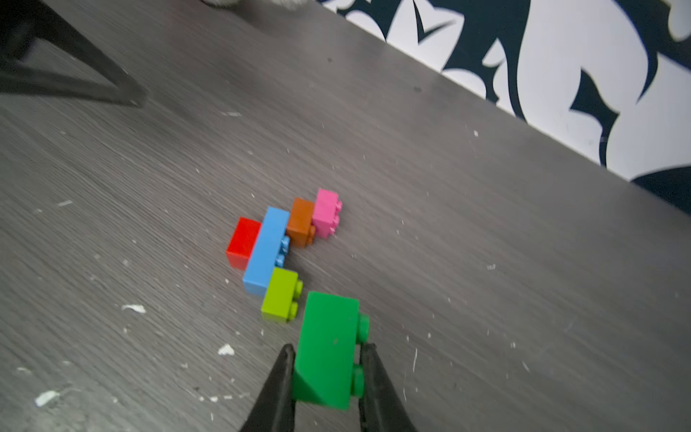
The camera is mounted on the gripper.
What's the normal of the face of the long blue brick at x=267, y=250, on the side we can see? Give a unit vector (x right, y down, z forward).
(0.19, -0.48, -0.86)
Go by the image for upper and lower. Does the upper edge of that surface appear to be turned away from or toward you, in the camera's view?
away
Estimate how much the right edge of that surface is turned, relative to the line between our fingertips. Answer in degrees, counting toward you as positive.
-9
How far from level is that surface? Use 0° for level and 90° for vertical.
3°
